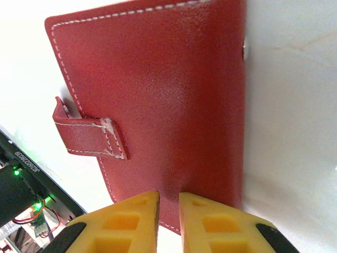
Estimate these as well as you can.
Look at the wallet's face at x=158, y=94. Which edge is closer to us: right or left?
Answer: Right.
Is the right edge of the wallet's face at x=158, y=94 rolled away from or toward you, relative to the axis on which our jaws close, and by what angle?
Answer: 28 deg toward.
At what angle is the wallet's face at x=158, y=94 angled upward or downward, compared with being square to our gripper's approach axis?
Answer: 6 deg down.
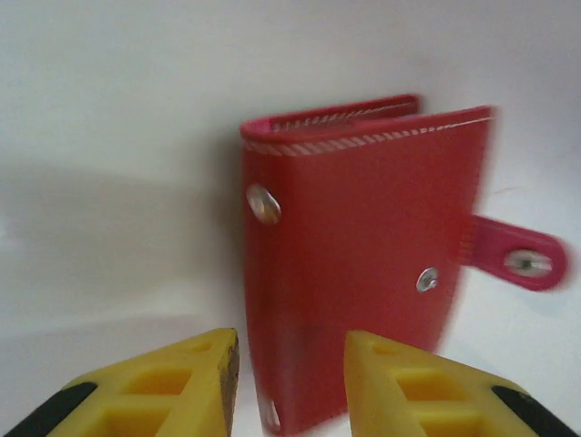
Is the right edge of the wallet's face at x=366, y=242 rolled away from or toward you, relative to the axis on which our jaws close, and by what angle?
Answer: 28 deg away.
